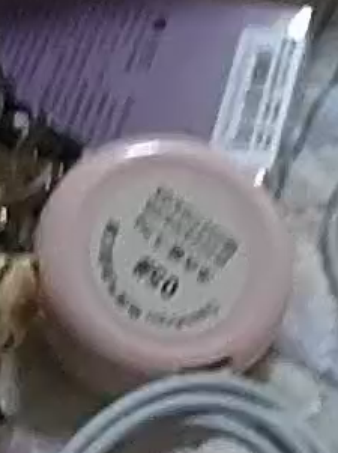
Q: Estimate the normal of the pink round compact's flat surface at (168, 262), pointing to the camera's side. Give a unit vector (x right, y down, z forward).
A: x=0.17, y=-0.34, z=-0.93
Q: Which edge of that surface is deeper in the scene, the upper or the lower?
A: upper
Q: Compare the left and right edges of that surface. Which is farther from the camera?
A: right
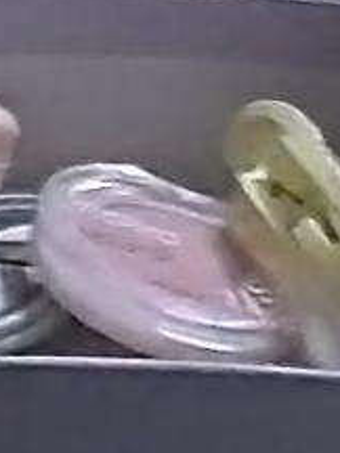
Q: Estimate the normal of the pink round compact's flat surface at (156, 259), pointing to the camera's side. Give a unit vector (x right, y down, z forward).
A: x=0.24, y=-0.79, z=-0.56
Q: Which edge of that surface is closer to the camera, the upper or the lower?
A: lower
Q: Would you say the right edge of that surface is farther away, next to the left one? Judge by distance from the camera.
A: yes
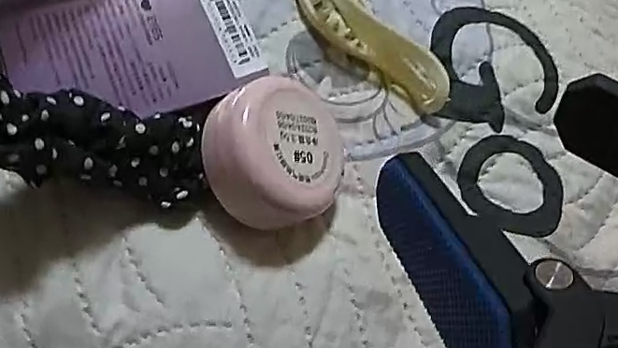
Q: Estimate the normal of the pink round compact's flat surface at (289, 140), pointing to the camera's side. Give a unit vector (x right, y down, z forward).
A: x=0.70, y=-0.28, z=-0.66
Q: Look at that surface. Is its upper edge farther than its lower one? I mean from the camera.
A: yes
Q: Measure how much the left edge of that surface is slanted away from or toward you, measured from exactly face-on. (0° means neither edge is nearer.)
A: 46° toward
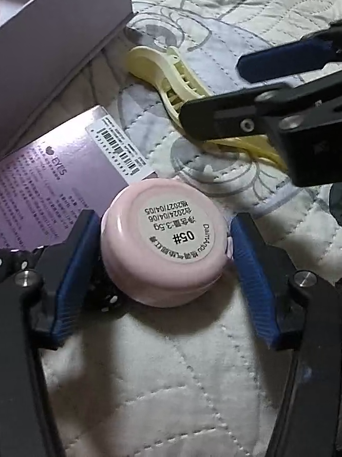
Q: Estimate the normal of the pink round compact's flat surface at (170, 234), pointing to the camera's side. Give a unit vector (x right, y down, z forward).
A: x=0.30, y=-0.47, z=-0.83
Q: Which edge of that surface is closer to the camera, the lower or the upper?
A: lower
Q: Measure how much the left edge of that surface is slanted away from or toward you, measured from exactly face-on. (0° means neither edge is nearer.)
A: 20° toward
